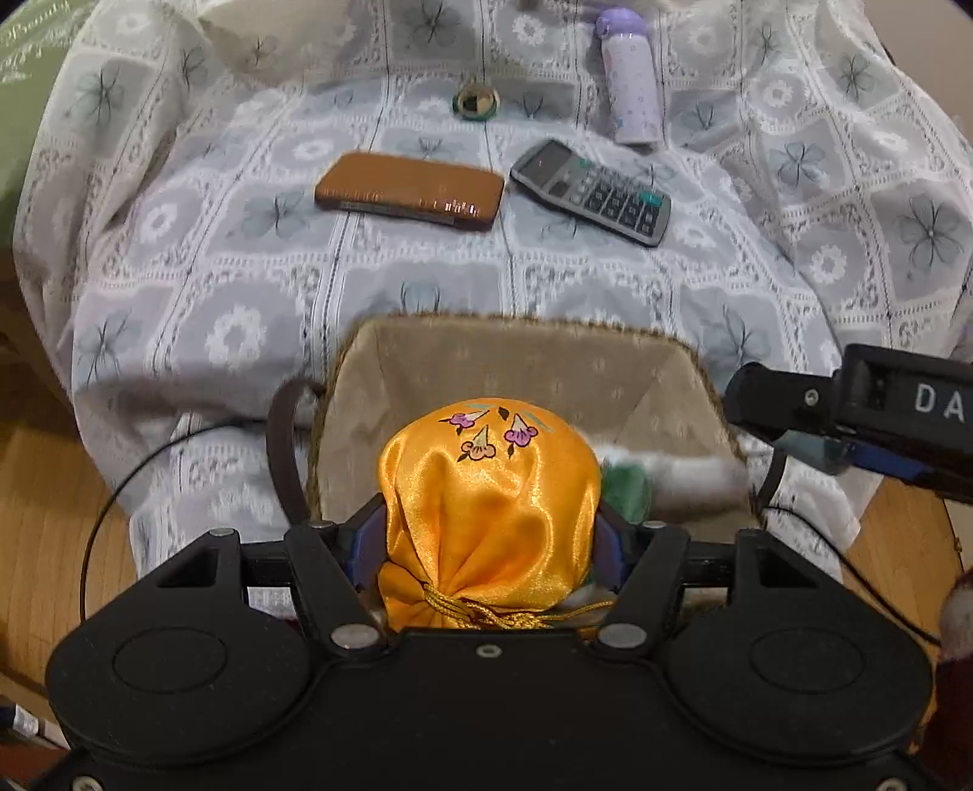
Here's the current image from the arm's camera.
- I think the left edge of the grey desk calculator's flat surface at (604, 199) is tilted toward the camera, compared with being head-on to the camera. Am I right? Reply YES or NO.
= YES
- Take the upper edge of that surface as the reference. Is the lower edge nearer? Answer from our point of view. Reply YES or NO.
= YES
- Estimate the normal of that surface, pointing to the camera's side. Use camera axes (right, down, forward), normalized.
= x=0.16, y=-0.53, z=-0.83
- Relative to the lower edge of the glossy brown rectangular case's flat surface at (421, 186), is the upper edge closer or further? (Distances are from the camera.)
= Further
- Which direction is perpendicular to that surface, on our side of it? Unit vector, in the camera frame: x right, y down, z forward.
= x=0.14, y=-0.50, z=-0.85
